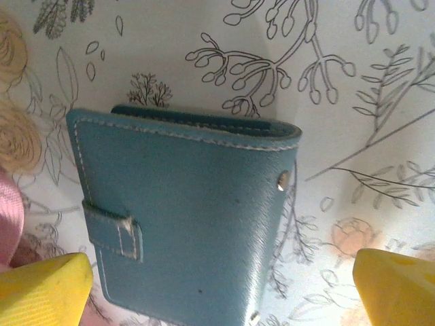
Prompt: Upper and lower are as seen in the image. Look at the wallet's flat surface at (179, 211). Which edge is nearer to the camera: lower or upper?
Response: The upper edge

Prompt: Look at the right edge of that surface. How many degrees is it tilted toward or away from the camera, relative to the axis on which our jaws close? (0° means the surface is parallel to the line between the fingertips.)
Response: Toward the camera by 12°

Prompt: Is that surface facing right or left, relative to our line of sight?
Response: Left

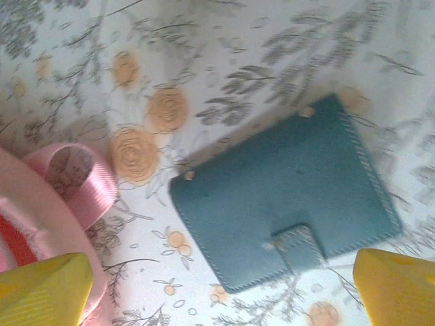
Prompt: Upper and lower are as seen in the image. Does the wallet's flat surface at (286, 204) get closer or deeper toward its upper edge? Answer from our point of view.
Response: Closer

